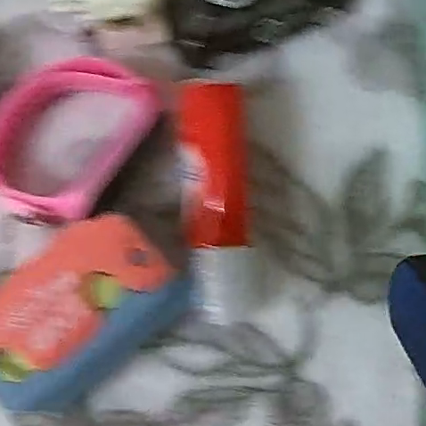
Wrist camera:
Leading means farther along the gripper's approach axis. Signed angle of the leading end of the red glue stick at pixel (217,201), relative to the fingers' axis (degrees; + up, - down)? 64
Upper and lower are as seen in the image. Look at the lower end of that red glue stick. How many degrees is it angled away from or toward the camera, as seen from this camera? Toward by 1°
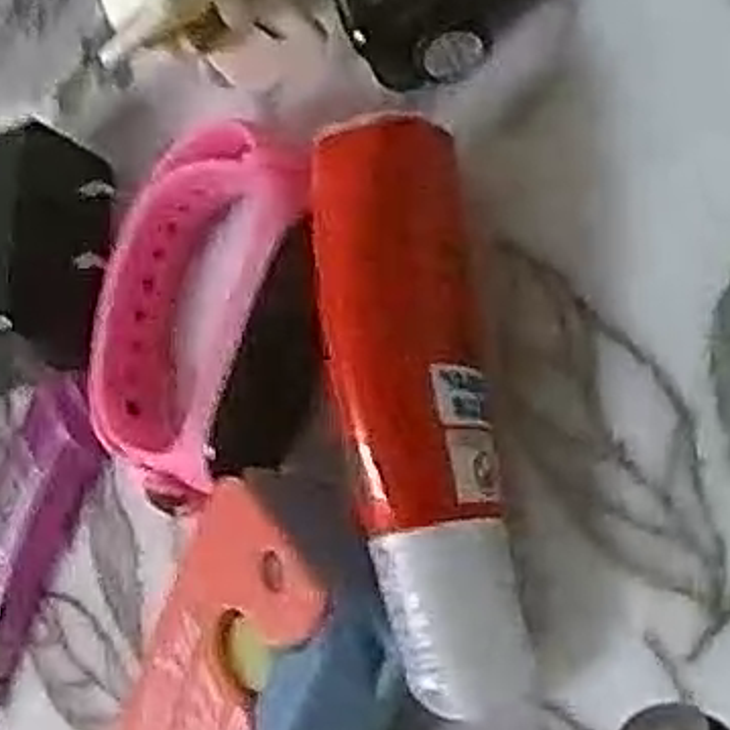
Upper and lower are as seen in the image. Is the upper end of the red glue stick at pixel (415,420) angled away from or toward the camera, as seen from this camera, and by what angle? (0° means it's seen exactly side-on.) Away by 4°
